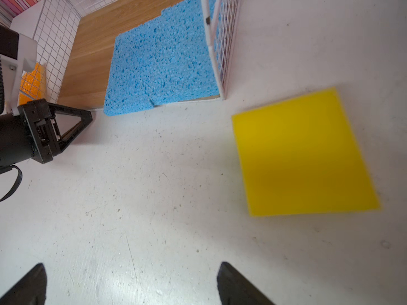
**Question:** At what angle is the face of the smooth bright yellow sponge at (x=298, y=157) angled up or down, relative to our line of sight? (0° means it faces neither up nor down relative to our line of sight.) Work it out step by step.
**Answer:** Normal (right, down, forward): x=-0.19, y=-0.32, z=-0.93
Result: 18° up

